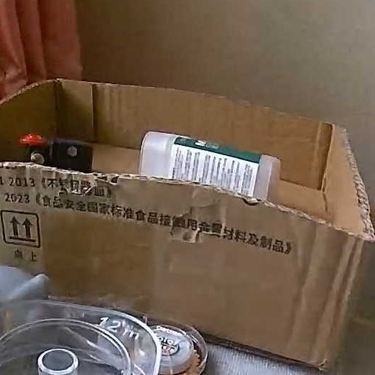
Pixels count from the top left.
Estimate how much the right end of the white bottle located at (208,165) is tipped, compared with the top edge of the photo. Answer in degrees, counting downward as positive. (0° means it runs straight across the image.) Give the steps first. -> Ends: right (277,183); left (139,150)
Result: 13
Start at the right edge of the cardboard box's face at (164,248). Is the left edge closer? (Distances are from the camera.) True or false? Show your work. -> Normal (right, down, forward): x=-0.18, y=0.33, z=-0.93
Result: False
